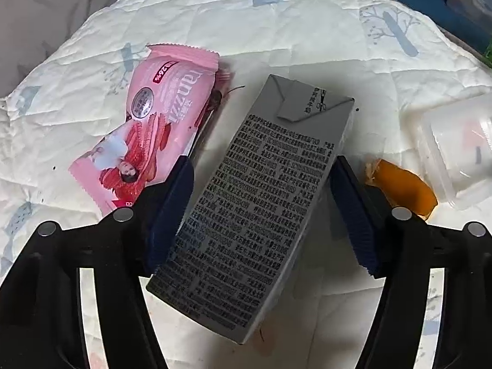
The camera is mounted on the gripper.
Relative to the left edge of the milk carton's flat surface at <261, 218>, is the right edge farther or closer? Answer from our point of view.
Closer.
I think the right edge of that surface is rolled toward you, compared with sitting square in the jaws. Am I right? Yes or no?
Yes.
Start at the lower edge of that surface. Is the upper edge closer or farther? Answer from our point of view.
Farther.
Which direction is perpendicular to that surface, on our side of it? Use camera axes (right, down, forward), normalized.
[-0.19, -0.27, -0.94]
